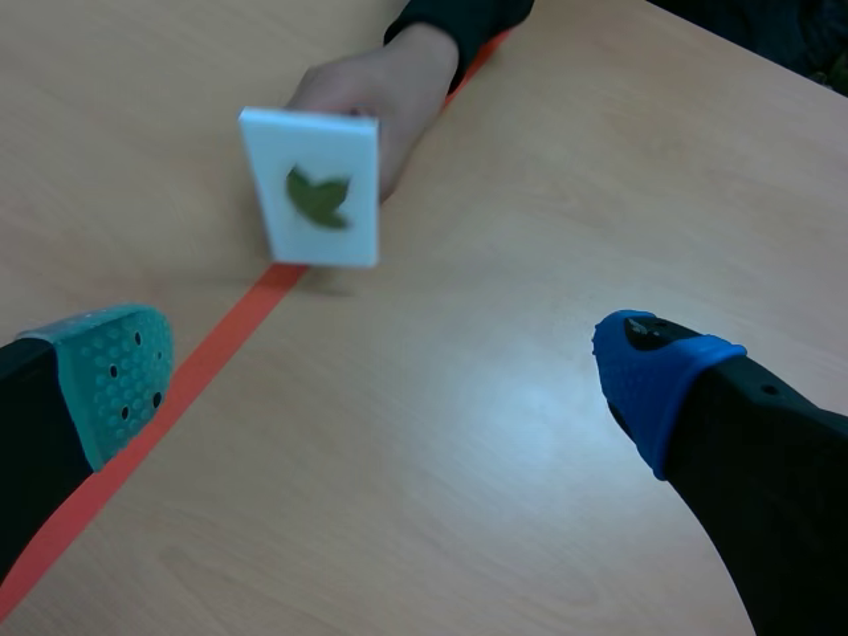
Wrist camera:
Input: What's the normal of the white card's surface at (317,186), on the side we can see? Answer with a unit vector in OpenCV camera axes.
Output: [-0.04, 0.75, -0.66]
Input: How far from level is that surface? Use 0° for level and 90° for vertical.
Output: 73 degrees.
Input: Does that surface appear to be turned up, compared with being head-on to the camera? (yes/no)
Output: No.
